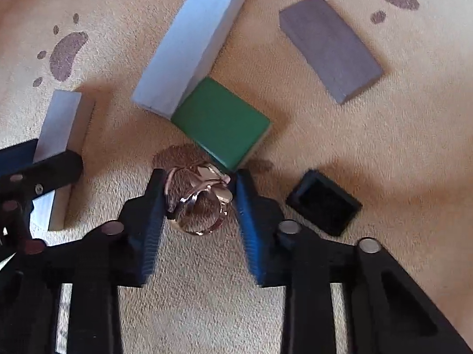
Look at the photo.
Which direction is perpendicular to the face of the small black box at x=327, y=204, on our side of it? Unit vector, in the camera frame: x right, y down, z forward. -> [-0.16, -0.06, -0.99]
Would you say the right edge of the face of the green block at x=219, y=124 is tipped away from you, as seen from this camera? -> Nope.
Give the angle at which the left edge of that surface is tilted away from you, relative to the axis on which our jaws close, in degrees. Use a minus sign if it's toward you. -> 17
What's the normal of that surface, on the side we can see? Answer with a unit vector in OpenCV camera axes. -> [-0.18, -0.06, -0.98]
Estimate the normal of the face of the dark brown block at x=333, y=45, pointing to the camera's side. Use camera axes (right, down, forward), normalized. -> [-0.17, -0.06, -0.98]
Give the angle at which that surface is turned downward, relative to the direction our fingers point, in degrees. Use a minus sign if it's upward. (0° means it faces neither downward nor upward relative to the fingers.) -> -34
